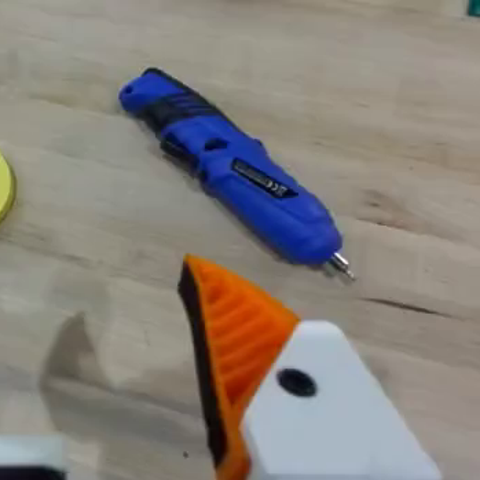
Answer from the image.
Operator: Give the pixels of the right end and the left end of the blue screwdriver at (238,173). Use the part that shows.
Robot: (350,280) and (135,75)
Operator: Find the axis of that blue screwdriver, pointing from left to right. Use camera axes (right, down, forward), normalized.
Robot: x=0.68, y=0.73, z=-0.05
